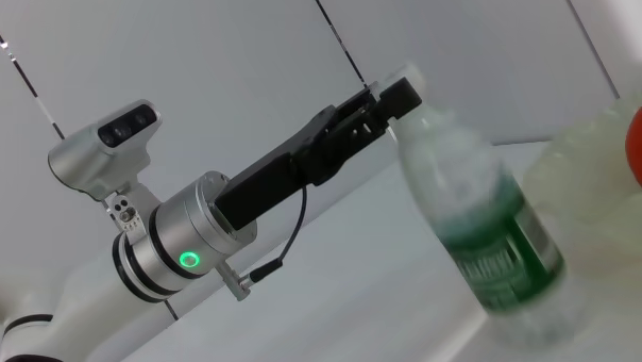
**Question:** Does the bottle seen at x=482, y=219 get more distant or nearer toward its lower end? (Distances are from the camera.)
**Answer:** More distant.

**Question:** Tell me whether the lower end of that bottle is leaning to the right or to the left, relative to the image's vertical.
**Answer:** To the right.

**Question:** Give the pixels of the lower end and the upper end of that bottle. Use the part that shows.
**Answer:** x=555, y=345 and x=417, y=107

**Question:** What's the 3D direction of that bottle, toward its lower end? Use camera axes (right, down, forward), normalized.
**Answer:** x=0.49, y=0.87, z=0.09

